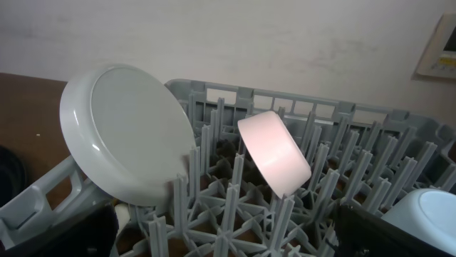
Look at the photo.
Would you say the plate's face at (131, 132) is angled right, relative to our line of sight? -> Yes
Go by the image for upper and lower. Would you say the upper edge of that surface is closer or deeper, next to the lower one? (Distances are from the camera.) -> Deeper
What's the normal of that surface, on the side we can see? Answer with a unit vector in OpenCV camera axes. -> (0.82, -0.41, -0.40)
